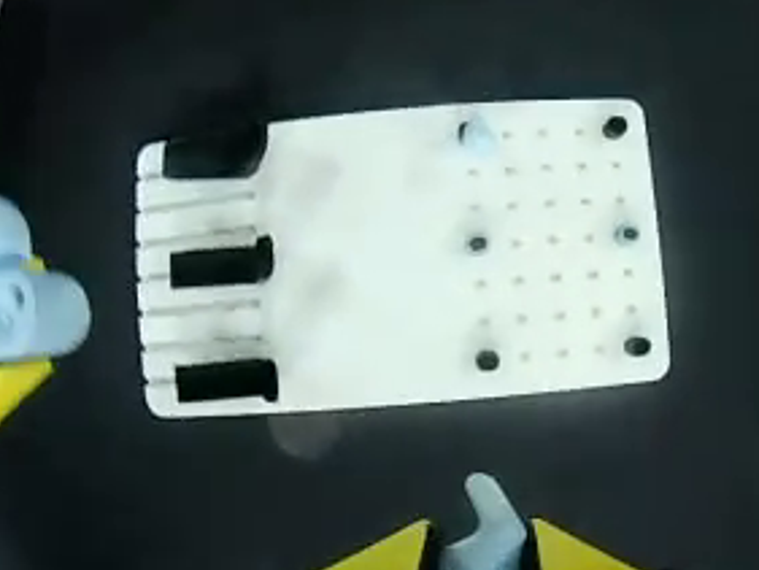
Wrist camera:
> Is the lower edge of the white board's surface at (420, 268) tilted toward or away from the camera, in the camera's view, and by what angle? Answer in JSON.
{"direction": "toward", "degrees": 5}
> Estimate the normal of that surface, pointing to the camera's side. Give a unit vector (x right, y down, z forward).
x=-0.14, y=-0.06, z=-0.99
